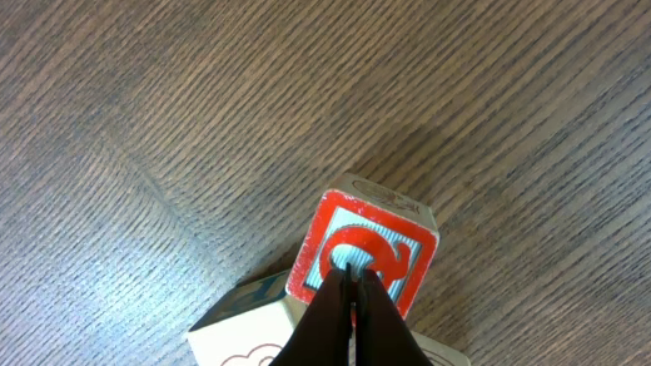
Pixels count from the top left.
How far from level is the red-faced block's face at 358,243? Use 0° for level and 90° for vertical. 4°
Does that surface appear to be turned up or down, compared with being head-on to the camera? Down
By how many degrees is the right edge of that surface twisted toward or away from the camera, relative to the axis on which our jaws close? Toward by 2°
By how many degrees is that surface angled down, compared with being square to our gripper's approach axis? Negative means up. -23
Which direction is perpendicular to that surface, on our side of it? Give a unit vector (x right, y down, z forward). x=-0.11, y=0.12, z=-0.99
